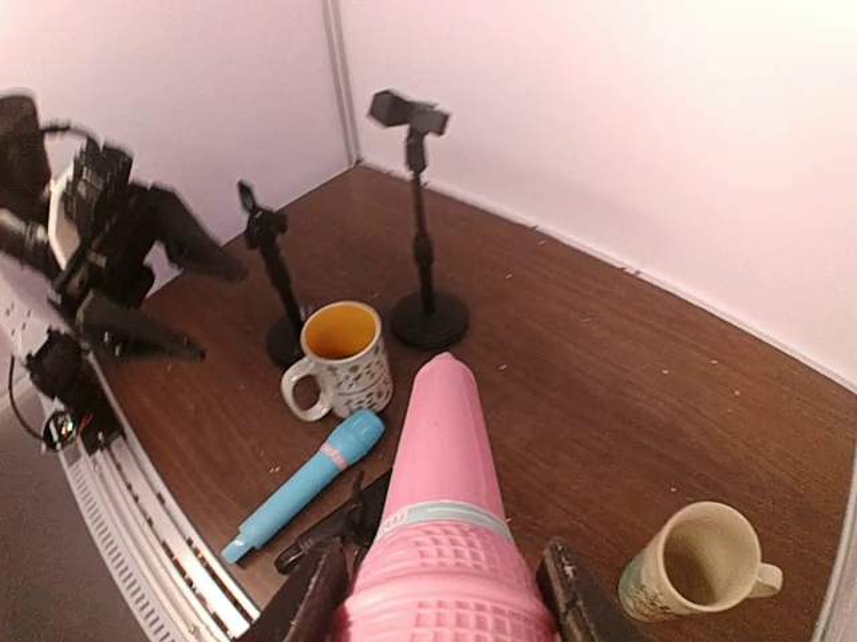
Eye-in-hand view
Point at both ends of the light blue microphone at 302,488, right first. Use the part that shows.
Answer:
378,415 and 226,560
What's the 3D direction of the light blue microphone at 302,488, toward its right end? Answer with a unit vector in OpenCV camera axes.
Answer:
x=0.67, y=-0.61, z=0.43
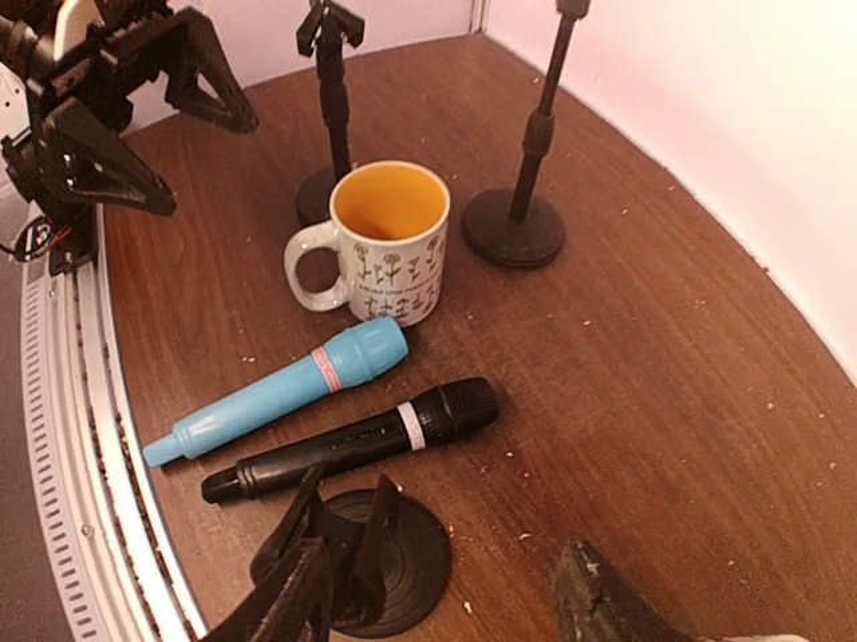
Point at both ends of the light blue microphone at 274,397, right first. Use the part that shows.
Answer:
403,333 and 146,461
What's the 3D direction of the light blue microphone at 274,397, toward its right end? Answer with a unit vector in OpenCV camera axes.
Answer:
x=0.87, y=-0.43, z=0.23
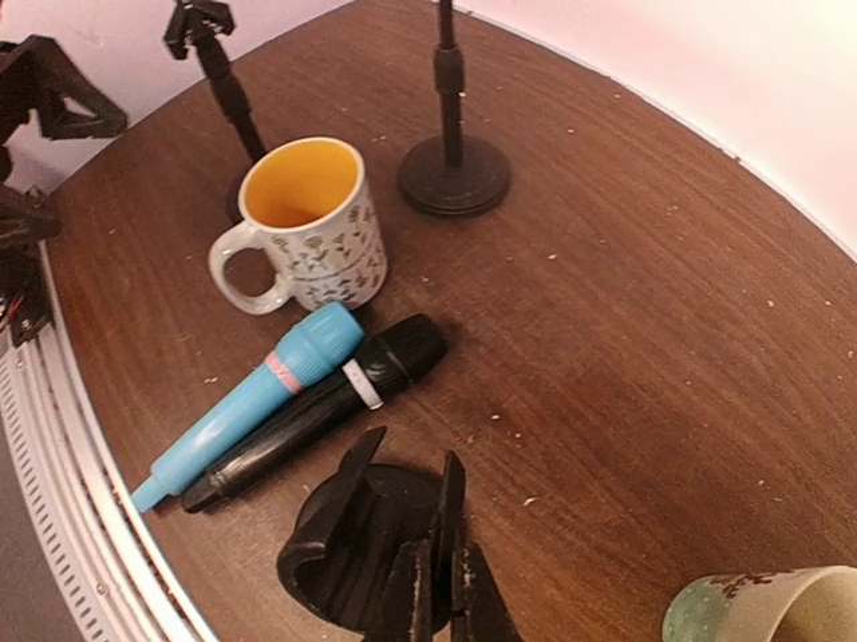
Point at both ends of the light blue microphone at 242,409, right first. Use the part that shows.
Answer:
351,314 and 135,506
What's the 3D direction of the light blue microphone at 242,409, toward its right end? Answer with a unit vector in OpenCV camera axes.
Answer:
x=0.75, y=-0.64, z=0.17
